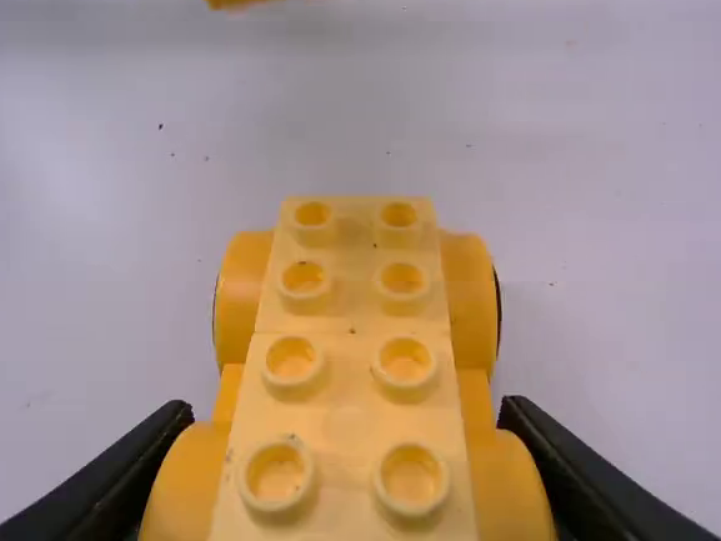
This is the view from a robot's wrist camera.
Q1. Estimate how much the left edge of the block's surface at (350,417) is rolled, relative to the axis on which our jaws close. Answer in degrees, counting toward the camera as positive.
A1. 0

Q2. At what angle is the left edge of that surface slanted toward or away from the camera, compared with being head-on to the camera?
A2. away by 1°

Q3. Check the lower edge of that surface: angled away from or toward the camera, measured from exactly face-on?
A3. toward

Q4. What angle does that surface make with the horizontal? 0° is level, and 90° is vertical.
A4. 2°

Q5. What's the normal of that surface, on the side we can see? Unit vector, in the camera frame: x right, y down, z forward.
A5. (0.00, -0.72, -0.70)

